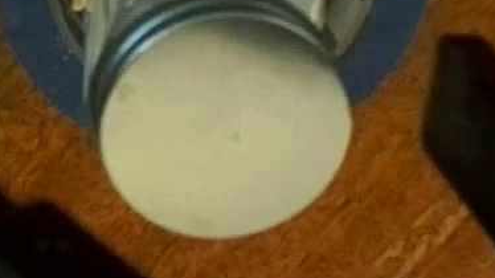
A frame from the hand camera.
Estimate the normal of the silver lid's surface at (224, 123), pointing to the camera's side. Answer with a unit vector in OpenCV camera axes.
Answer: [0.21, 0.45, -0.87]
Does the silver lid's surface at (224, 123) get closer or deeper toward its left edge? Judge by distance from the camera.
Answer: closer
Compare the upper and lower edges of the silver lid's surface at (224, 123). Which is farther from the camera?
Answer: lower
